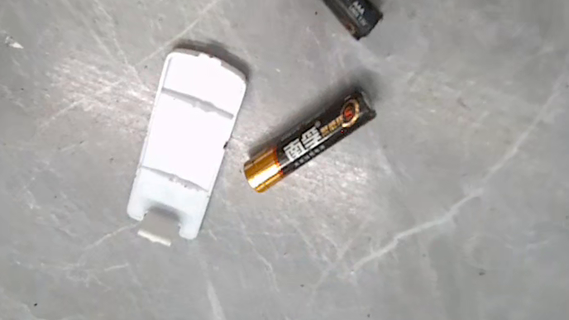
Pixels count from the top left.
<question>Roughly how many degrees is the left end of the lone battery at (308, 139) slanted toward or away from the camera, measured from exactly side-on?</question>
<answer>18° away from the camera.</answer>
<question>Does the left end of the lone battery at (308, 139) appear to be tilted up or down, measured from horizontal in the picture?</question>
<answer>Down.</answer>
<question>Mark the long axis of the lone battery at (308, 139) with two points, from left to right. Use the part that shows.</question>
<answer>(247, 181) and (370, 98)</answer>
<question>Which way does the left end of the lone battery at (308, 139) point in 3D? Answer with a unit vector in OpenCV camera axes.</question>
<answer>x=-0.79, y=0.50, z=0.36</answer>
